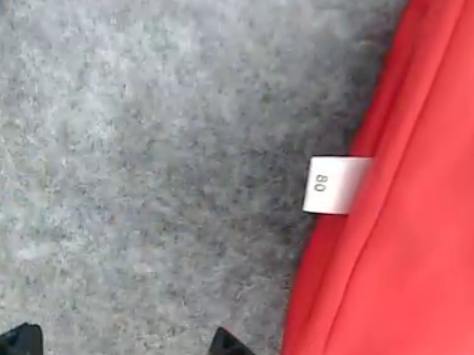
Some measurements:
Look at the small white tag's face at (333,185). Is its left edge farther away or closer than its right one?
Closer

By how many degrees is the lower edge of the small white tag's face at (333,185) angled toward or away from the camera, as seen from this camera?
Away by 8 deg

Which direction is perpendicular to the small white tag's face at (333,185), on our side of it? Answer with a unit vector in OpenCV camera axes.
[0.21, 0.10, -0.97]

